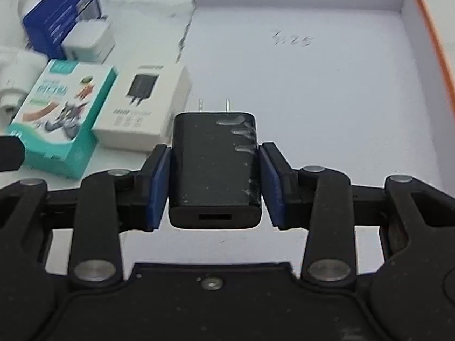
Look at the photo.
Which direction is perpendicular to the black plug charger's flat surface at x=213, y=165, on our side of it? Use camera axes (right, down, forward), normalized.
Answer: x=-0.02, y=-0.55, z=-0.84
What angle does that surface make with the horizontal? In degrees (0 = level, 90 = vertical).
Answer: 5 deg
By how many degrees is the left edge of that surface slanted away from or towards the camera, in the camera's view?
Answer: away by 3 deg
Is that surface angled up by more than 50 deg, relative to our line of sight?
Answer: no
